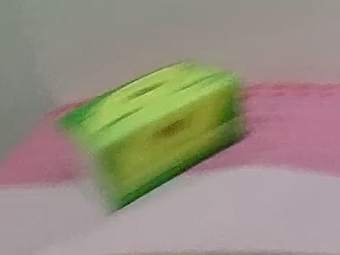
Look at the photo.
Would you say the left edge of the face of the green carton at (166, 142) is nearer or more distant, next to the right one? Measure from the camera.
Nearer
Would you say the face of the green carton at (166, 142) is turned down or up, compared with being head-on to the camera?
Down
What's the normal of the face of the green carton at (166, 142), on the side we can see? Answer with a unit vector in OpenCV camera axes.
x=0.49, y=0.27, z=-0.83
